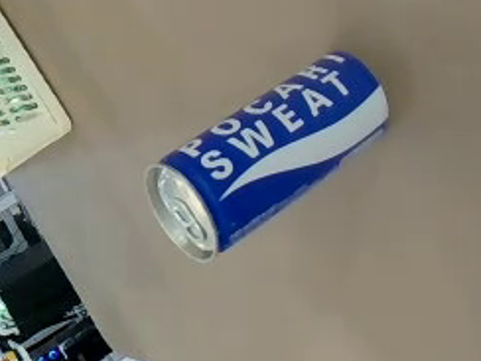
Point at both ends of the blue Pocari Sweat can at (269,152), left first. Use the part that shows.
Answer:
(164,229) and (373,73)
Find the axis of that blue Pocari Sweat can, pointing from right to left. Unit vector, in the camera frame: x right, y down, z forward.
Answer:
(-0.70, 0.51, -0.50)
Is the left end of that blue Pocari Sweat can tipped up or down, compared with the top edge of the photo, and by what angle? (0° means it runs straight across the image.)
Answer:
Down by 37 deg
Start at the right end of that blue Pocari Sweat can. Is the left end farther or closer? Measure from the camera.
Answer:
Closer
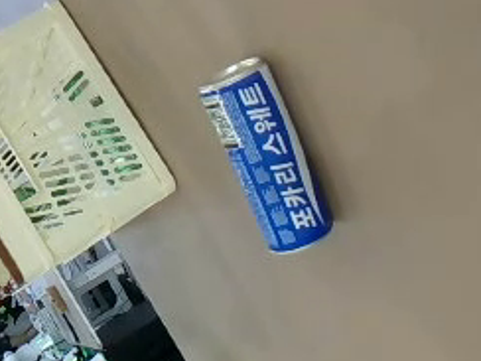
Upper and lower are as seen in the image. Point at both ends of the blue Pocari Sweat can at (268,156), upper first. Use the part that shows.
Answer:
(228,67) and (305,247)
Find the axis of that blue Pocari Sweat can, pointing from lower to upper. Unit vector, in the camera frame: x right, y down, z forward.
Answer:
(-0.38, -0.88, -0.26)
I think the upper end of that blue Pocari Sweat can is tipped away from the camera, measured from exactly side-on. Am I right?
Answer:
No
